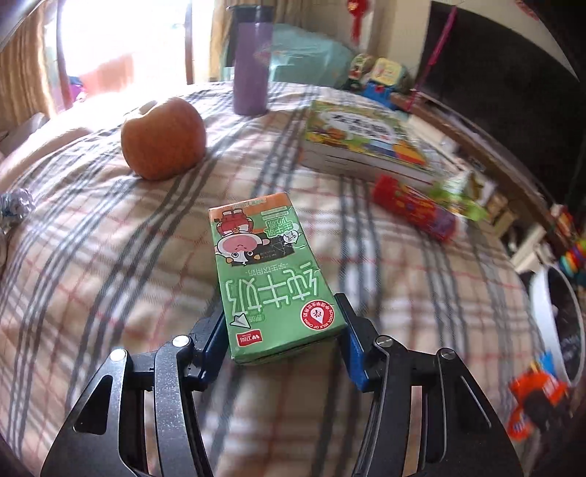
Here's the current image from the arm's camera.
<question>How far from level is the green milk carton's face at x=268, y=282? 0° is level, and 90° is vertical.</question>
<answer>5°</answer>
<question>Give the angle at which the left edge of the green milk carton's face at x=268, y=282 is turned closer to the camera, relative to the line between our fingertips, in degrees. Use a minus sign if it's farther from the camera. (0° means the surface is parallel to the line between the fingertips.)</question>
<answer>0</answer>
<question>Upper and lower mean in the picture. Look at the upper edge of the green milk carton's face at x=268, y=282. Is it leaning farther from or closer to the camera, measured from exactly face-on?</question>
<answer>farther from the camera</answer>
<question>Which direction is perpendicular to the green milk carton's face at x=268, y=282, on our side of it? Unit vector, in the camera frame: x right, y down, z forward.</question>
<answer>(0.04, -0.61, -0.79)</answer>
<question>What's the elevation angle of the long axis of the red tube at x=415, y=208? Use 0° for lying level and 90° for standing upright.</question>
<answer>2°</answer>
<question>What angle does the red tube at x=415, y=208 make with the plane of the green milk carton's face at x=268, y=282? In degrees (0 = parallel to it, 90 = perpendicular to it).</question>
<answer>0°</answer>
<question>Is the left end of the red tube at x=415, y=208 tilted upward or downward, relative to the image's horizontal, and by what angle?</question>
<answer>31° upward</answer>
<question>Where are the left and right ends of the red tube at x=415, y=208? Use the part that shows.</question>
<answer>x=374, y=185 and x=453, y=233</answer>
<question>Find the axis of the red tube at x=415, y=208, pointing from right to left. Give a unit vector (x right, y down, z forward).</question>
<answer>(-0.79, -0.50, 0.34)</answer>
